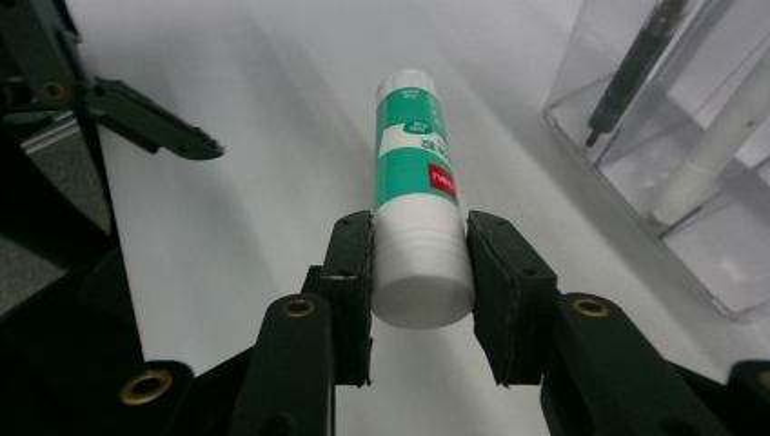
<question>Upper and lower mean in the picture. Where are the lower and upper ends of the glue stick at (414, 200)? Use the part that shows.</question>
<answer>(425, 328) and (403, 70)</answer>
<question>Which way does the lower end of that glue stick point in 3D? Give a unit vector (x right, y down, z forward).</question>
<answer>(0.02, 0.79, -0.62)</answer>
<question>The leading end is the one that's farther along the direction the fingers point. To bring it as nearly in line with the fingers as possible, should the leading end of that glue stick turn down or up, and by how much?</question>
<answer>turn it down by 34 degrees</answer>
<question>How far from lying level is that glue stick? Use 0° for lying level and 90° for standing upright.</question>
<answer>13 degrees</answer>
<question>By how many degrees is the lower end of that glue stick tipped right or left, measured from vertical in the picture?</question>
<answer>right by 5 degrees</answer>
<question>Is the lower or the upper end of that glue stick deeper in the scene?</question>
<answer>upper</answer>
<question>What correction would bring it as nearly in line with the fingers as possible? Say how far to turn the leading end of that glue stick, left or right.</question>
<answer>turn it right by 1 degree</answer>
